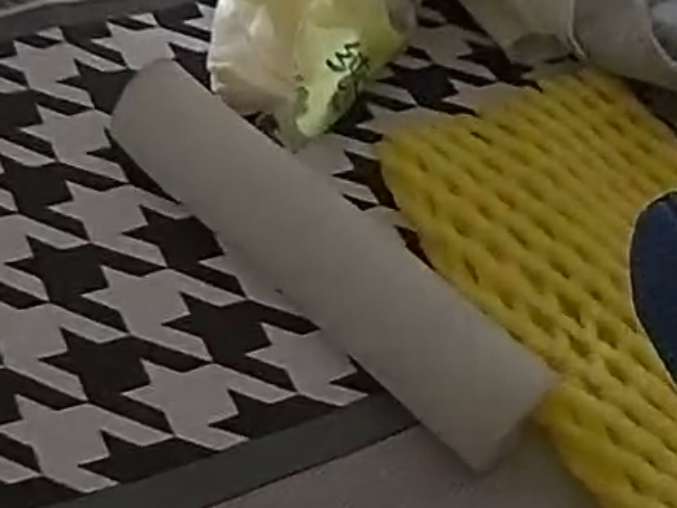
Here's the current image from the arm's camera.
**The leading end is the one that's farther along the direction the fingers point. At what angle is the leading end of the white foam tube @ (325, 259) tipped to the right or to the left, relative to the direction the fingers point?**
to the left by 44°

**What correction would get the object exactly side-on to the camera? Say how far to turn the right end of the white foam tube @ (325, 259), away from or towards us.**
turn it away from us by 19°

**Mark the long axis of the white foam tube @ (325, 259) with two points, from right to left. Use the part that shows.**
(524, 430) and (132, 80)

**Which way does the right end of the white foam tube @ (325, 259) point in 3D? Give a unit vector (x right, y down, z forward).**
(0.71, 0.64, -0.30)

